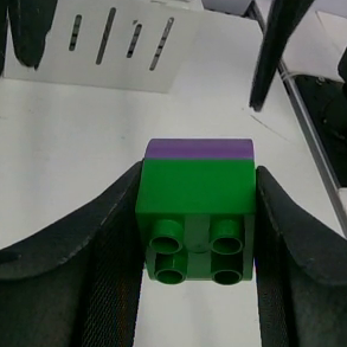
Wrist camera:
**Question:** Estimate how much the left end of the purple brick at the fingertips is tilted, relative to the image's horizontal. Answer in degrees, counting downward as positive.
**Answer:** 0

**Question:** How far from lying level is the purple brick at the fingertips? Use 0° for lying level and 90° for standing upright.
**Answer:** 22 deg.

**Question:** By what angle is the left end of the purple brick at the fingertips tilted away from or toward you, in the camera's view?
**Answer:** Away by 2 deg.

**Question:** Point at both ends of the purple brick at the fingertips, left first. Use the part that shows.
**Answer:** 145,148 and 252,148

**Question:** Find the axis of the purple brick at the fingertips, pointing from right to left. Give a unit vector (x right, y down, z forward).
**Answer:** (-1.00, -0.01, 0.10)

